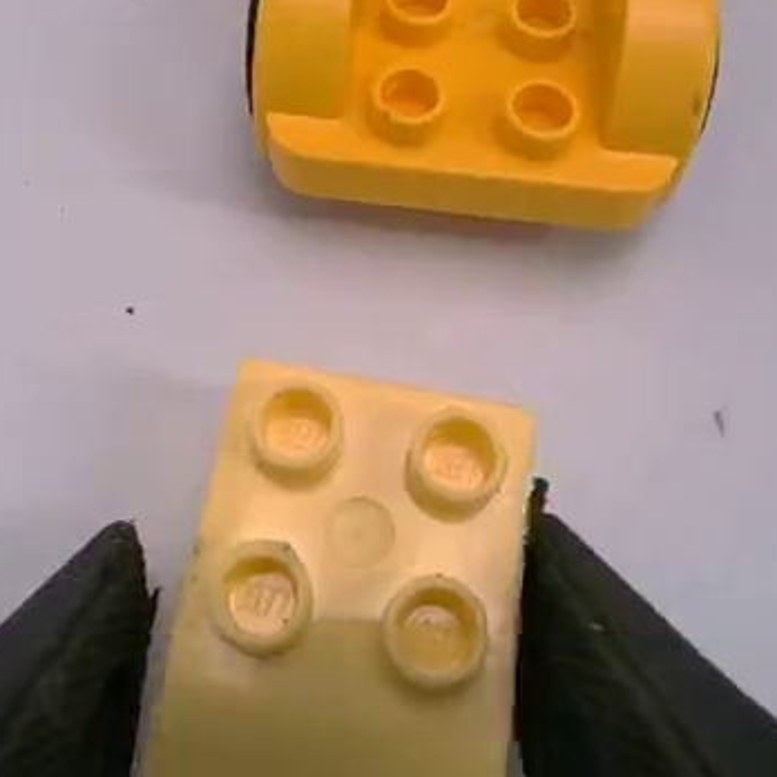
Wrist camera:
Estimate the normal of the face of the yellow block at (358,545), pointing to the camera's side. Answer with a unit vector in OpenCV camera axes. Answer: (0.04, -0.27, -0.96)
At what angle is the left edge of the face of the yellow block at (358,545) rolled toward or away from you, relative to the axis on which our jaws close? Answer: away from me by 1°
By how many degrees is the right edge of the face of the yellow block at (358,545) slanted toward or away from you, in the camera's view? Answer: away from me by 1°
